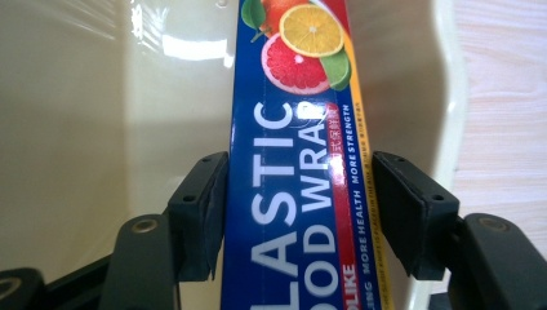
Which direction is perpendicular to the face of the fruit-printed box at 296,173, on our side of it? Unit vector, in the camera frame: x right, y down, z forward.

(0.06, -0.32, -0.94)

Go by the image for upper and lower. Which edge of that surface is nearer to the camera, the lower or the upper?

The lower edge

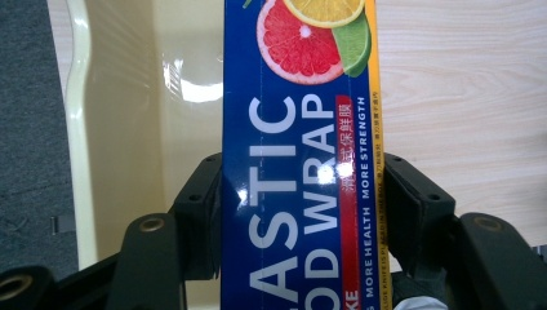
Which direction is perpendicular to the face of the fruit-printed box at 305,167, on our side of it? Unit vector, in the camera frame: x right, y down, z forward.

(0.03, -0.12, -0.99)

